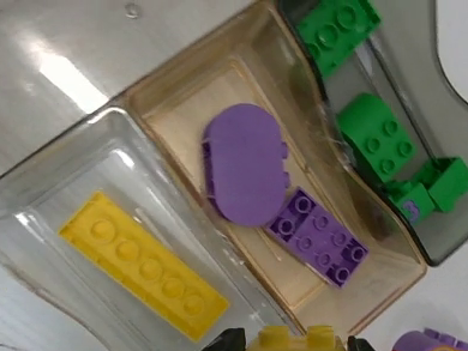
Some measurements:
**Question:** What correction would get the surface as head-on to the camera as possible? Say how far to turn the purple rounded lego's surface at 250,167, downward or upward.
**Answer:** Turn it 2° downward.

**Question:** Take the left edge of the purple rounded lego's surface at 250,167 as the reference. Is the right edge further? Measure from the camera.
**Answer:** Yep.

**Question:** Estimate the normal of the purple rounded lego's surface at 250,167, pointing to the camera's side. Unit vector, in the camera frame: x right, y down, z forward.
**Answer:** (0.19, -0.03, -0.98)

